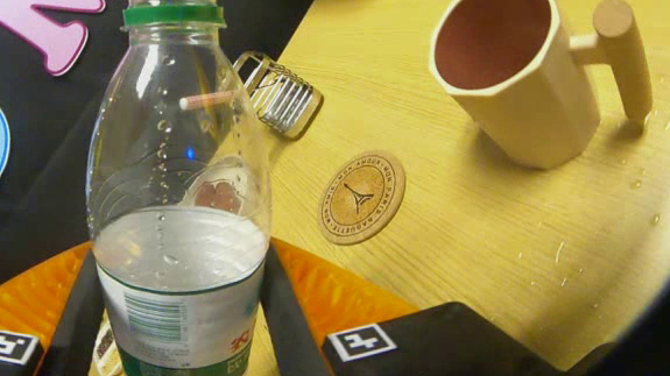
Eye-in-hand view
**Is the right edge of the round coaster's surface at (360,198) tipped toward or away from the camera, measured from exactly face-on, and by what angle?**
39 deg toward

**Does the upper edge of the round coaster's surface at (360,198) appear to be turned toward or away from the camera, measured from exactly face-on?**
away

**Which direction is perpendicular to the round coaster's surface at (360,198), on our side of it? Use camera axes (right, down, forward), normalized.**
x=-0.63, y=-0.42, z=-0.66

